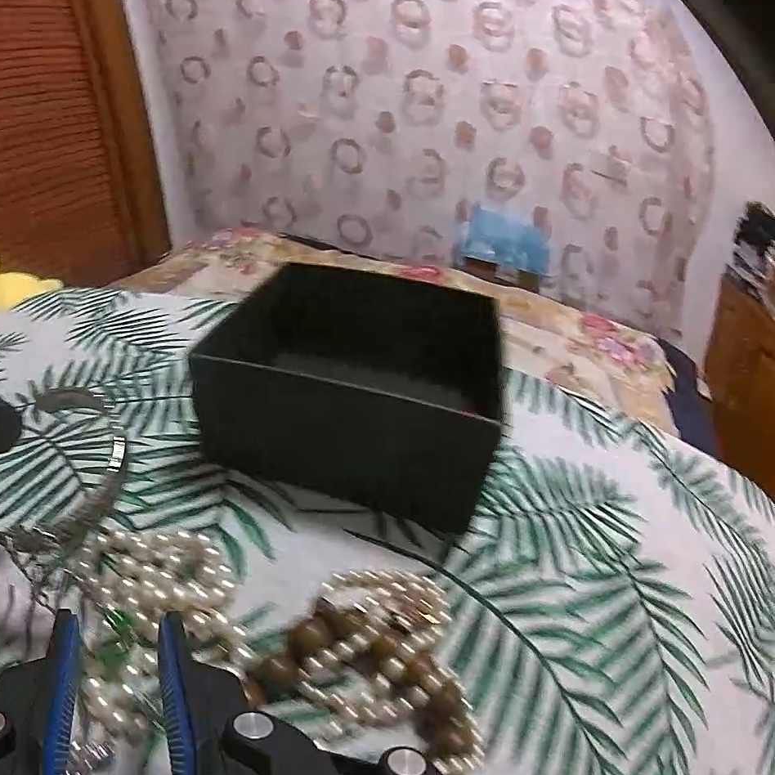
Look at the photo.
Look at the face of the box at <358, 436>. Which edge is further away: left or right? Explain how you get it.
Normal (right, down, forward): [-0.19, 0.49, -0.85]
Result: Left
